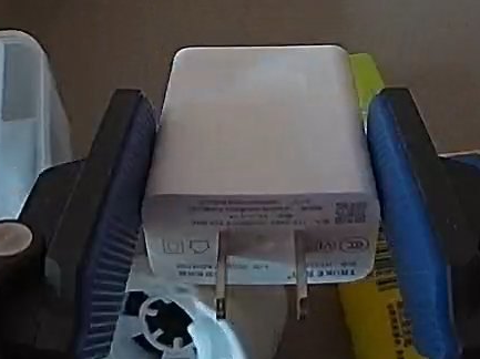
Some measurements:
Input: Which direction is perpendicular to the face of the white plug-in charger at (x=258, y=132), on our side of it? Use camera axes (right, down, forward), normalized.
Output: [-0.11, -0.67, -0.74]
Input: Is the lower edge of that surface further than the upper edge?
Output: no
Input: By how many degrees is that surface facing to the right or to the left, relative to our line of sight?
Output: 7° left
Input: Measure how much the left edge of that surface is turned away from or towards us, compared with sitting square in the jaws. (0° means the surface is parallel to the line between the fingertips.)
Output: 6° away
